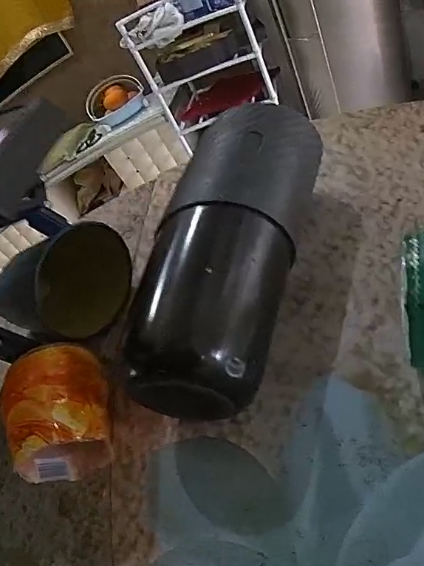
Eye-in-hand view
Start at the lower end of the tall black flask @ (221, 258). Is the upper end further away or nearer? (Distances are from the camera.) Further away
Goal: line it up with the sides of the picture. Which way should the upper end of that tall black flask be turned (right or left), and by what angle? Turn it 18 degrees left
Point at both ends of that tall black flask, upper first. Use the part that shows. (279, 106) and (181, 418)
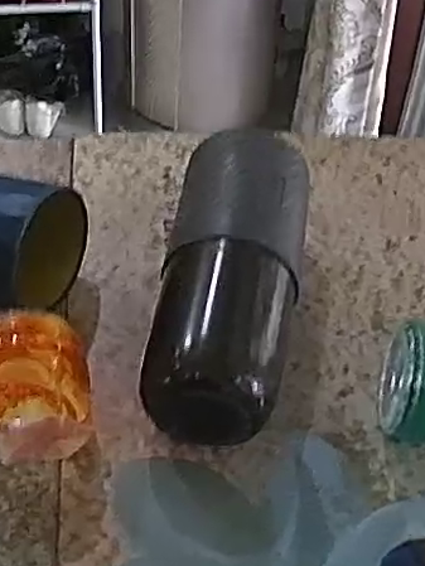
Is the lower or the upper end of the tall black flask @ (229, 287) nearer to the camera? The lower end
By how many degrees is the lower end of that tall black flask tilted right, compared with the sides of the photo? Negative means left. -8
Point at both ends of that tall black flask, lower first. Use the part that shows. (203, 447) and (249, 127)
